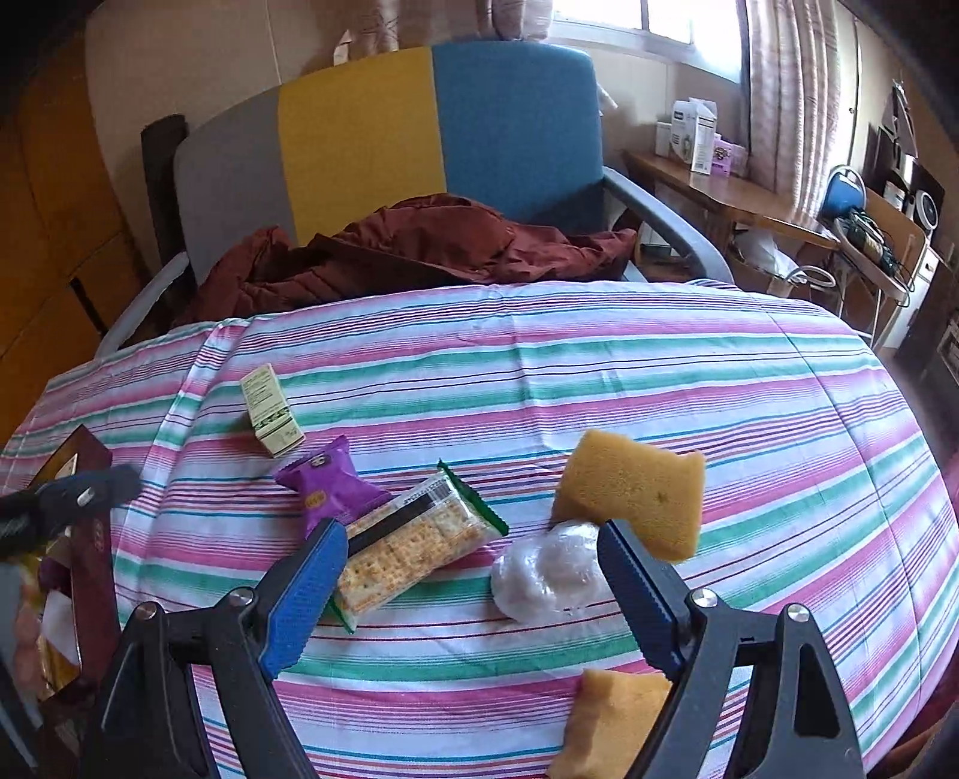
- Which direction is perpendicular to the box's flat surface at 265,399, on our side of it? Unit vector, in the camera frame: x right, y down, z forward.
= [-0.03, -0.66, -0.75]
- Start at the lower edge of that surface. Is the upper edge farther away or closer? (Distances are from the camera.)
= farther away
